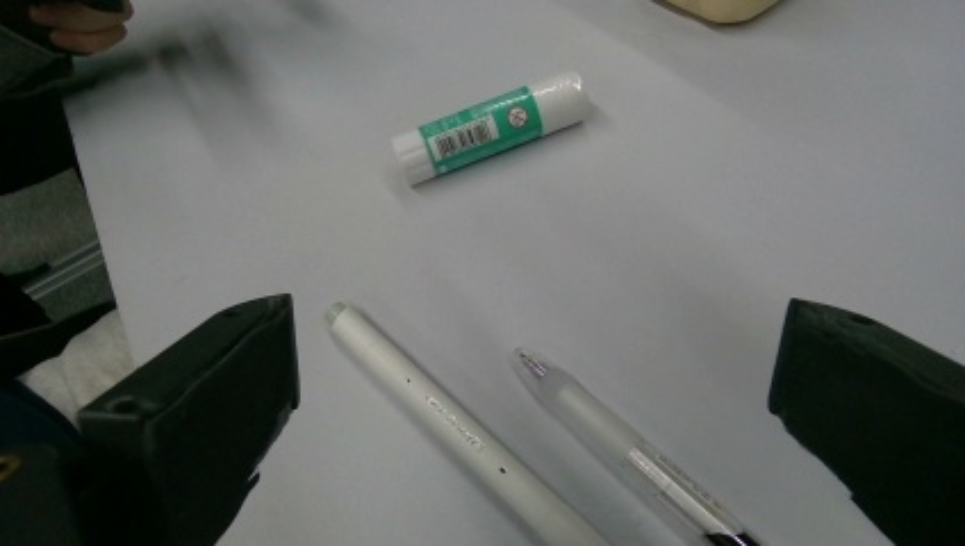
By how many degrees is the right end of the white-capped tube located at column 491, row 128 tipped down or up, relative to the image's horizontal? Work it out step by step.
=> Ends: right column 585, row 90; left column 401, row 165
Result: Up by 22°.
